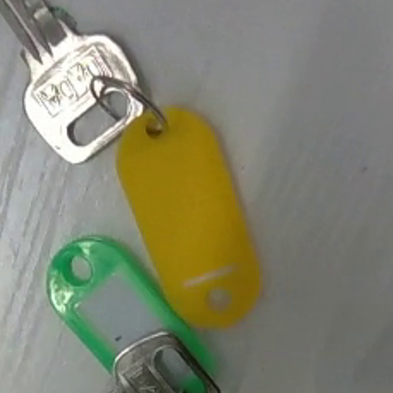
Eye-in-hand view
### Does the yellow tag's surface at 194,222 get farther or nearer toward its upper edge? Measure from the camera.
nearer

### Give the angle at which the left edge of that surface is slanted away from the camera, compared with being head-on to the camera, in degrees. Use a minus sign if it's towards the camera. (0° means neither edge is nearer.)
7

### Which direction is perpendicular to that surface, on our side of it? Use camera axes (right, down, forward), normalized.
[-0.11, 0.13, -0.99]

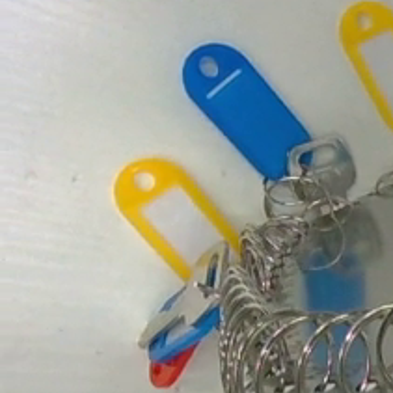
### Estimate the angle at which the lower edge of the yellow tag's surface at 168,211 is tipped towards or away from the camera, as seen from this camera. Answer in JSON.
{"direction": "away", "degrees": 6}

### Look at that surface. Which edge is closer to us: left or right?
left

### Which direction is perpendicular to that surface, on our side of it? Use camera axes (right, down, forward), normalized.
[0.19, 0.08, -0.98]

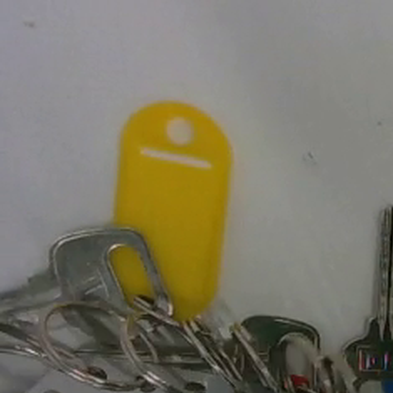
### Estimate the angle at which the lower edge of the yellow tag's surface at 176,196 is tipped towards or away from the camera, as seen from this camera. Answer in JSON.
{"direction": "towards", "degrees": 8}

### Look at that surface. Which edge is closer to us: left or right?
right

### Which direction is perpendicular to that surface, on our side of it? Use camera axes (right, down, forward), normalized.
[-0.14, -0.14, -0.98]

